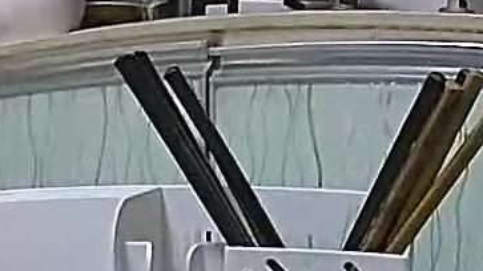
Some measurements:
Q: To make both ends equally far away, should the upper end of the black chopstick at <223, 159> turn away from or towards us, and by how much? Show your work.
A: Ends: upper <169, 68>; lower <275, 251>
Axis, lower to upper (right, down, forward): [-0.48, -0.87, -0.10]
Result: Turn it 7 degrees away from us.
